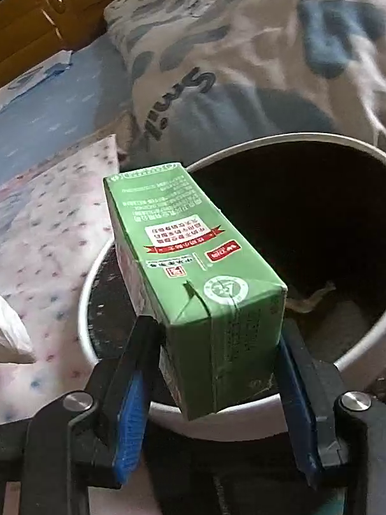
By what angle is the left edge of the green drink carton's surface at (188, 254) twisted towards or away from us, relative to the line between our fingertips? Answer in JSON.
{"direction": "away", "degrees": 3}
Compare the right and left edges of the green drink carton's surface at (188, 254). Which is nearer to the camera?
right
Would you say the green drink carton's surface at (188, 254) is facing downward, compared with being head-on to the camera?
no
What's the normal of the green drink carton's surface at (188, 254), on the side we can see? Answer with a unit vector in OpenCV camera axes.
[-0.09, -0.78, -0.62]
